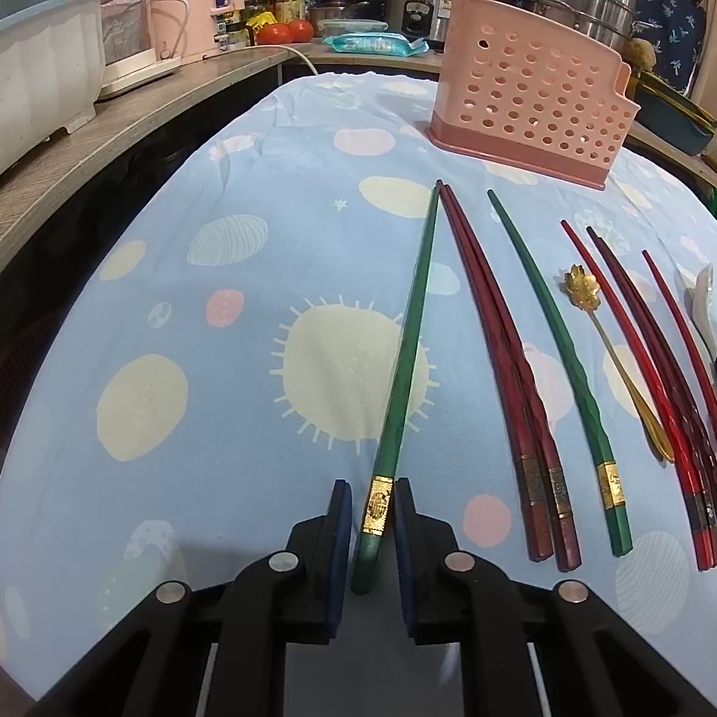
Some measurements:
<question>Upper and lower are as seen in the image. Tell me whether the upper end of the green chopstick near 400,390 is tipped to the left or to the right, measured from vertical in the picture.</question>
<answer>right</answer>
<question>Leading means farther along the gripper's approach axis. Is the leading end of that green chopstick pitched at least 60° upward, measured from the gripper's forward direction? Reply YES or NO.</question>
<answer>NO</answer>
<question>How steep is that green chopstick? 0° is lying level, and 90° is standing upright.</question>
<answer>0°</answer>
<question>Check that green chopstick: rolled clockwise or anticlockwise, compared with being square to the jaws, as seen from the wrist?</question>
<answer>clockwise</answer>
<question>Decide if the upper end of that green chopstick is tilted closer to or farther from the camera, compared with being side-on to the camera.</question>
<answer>farther</answer>
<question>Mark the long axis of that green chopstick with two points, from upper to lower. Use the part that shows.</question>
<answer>436,184 and 358,595</answer>
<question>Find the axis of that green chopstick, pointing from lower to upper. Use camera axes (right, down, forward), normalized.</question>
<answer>(0.22, -0.80, 0.56)</answer>
